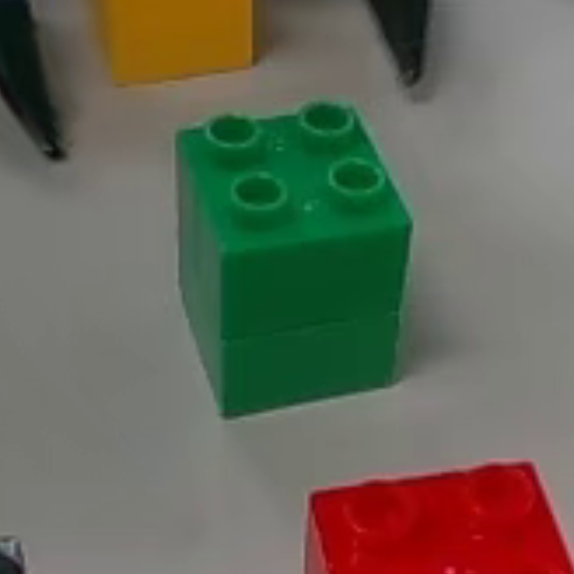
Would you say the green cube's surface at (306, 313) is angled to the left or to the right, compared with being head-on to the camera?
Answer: Right
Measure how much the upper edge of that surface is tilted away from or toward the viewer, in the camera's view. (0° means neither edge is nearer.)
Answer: 46 deg toward
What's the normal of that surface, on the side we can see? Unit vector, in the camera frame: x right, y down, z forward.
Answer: x=0.27, y=0.67, z=-0.69
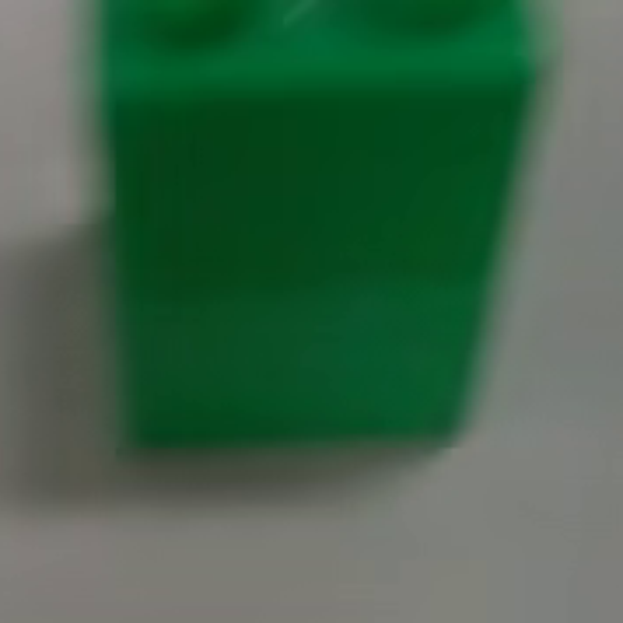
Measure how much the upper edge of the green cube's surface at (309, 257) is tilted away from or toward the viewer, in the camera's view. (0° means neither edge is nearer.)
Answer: 41 deg toward
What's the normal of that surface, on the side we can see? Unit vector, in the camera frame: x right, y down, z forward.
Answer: x=0.11, y=0.68, z=-0.72
